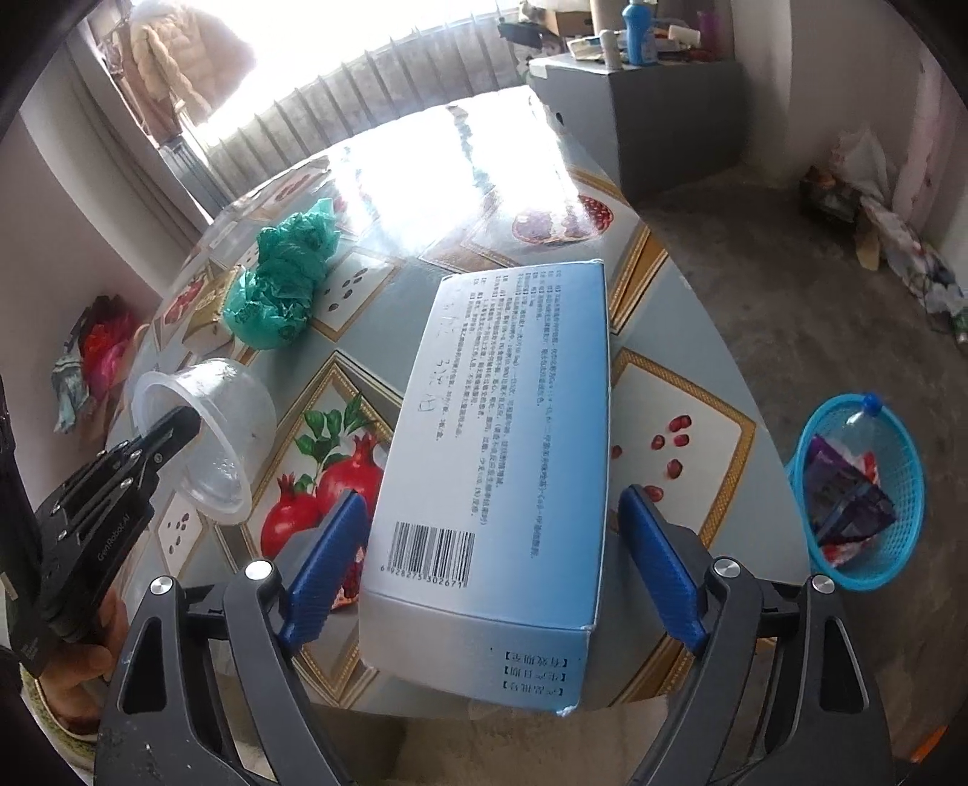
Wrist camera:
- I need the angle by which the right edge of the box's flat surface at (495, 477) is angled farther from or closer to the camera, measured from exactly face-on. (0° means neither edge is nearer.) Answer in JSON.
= {"direction": "closer", "degrees": 16}
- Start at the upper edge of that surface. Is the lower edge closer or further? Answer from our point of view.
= closer
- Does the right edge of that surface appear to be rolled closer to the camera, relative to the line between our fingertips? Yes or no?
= yes
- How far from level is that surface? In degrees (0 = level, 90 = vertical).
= 3°
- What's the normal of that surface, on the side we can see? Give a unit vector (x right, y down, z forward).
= x=-0.29, y=-0.49, z=-0.82
